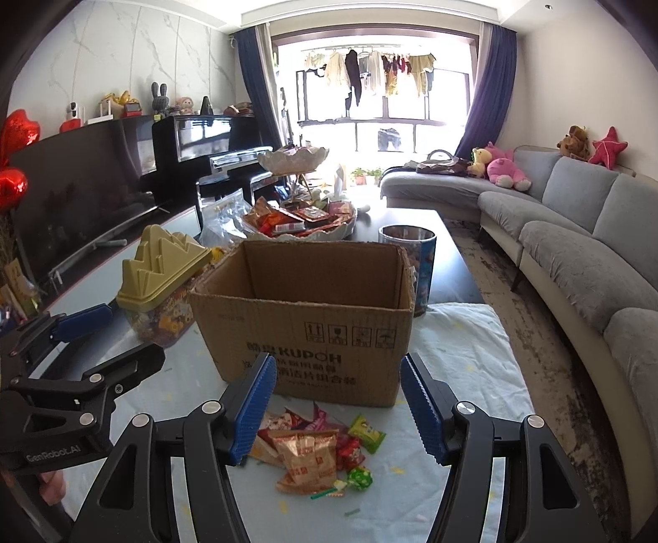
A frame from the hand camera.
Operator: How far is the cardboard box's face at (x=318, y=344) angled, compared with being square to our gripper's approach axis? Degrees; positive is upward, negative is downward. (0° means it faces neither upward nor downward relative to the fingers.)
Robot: -18
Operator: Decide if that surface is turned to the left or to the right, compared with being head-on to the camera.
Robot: Left
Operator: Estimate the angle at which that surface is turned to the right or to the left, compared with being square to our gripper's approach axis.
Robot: Left by 10 degrees
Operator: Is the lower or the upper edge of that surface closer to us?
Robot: Upper
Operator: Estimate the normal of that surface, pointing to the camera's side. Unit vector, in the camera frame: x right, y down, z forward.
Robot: [-0.20, 0.48, -0.85]
